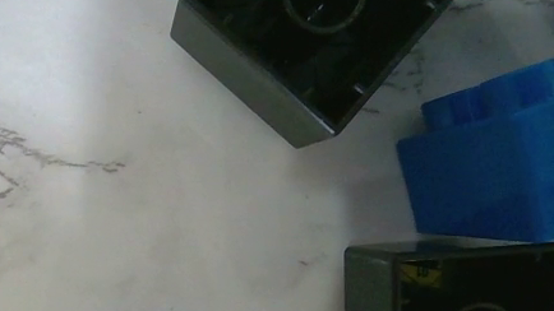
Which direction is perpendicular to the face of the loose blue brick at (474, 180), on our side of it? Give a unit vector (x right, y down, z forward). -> x=-0.92, y=0.25, z=-0.30
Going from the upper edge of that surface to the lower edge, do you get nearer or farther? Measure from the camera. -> Farther.
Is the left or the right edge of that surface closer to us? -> Right.
